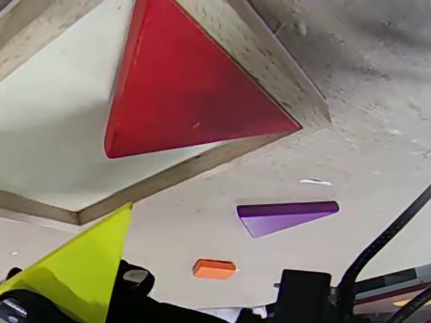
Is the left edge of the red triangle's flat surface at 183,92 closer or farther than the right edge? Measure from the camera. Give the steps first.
Normal (right, down, forward): (0.24, 0.89, -0.38)
Result: closer

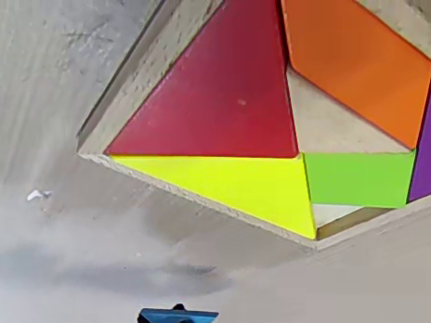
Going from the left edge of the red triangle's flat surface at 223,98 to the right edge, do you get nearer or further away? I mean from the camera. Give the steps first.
Normal (right, down, forward): (-0.15, 0.84, -0.52)
Result: nearer

